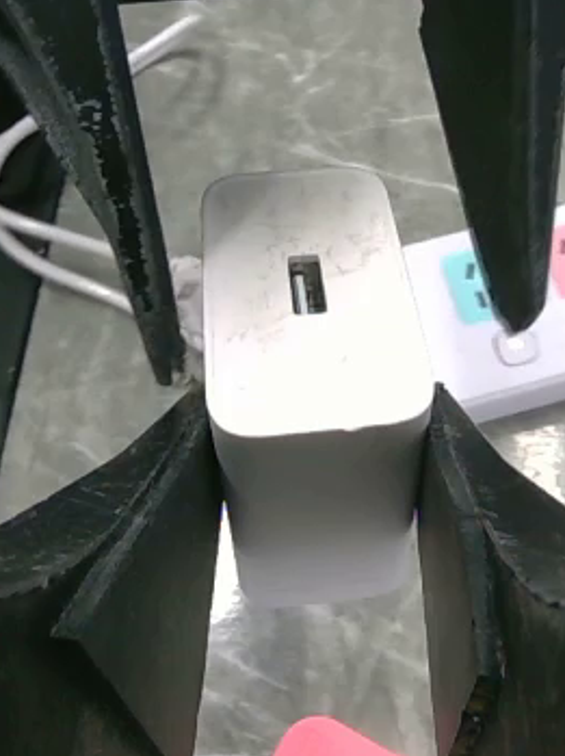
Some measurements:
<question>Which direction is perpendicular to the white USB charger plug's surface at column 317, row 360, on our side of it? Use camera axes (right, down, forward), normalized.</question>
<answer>x=-0.05, y=-0.59, z=-0.80</answer>
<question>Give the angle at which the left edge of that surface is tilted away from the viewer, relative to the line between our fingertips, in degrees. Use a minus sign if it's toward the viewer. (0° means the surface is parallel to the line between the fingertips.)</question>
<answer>-1</answer>
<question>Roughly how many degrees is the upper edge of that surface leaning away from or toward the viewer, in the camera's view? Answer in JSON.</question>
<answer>{"direction": "away", "degrees": 38}</answer>
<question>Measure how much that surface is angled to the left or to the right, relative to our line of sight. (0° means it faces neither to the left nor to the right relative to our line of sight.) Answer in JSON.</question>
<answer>{"direction": "left", "degrees": 1}</answer>
